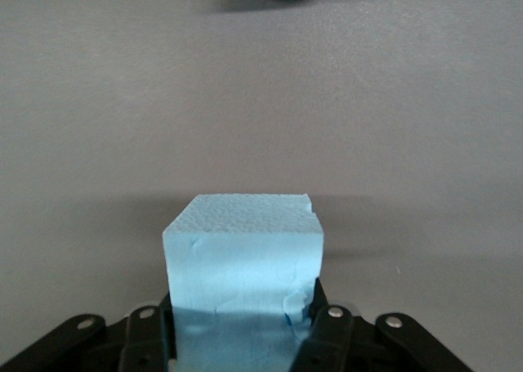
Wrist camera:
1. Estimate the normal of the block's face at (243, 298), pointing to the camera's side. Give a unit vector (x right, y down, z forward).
x=0.01, y=0.26, z=-0.97
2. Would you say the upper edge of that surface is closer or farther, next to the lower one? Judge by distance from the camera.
closer
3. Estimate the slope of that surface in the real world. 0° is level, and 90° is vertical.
7°
